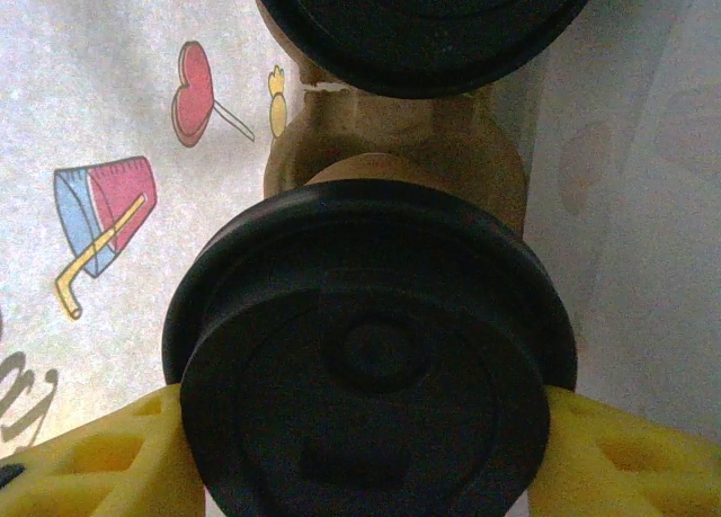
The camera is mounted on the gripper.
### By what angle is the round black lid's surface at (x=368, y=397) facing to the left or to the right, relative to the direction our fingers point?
To the left by 1 degree

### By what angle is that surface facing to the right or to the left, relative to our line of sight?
To the left by 1 degree

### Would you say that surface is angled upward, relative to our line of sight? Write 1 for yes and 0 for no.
0

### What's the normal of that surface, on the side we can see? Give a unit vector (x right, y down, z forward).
(-0.03, 0.45, -0.89)

